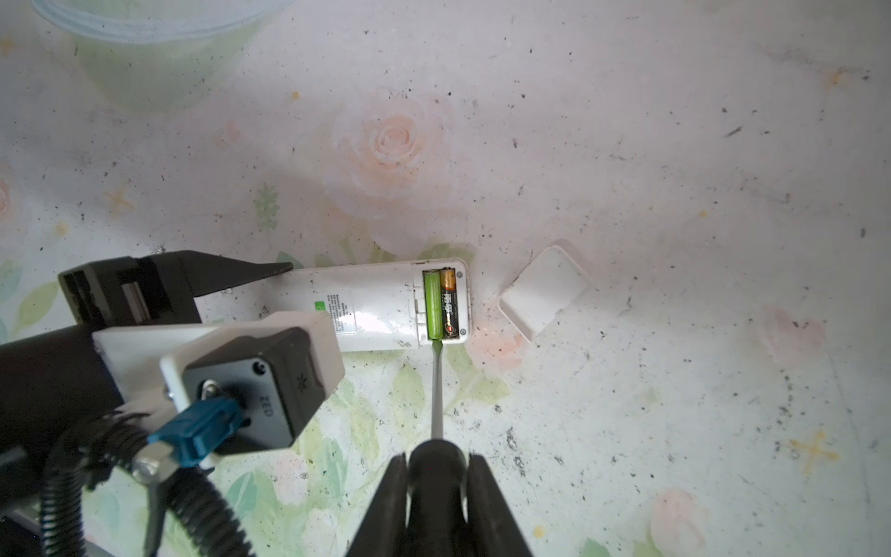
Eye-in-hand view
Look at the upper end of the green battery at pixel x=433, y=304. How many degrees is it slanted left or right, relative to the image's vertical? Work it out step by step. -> Ends: upper x=431, y=270; lower x=436, y=339
Result: 5° left
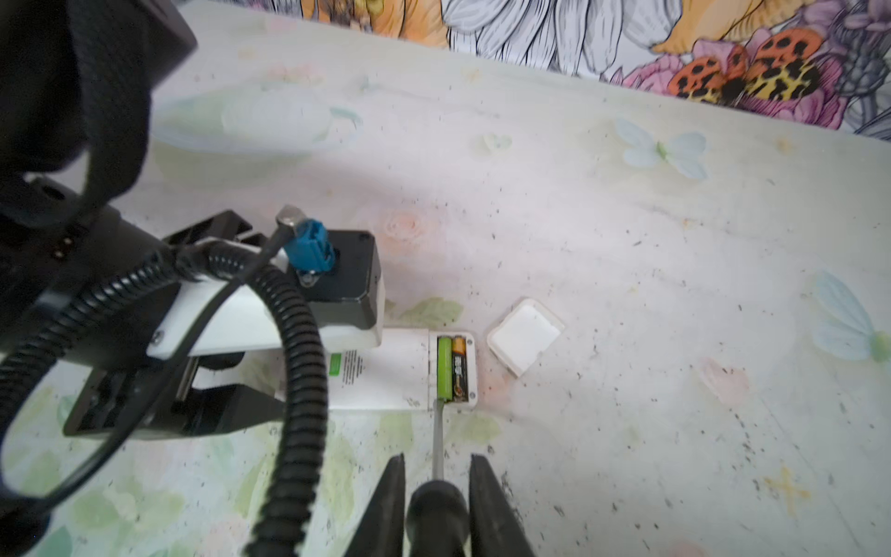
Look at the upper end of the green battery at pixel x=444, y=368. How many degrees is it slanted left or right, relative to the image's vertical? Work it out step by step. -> Ends: upper x=444, y=336; lower x=445, y=400
Result: 1° left
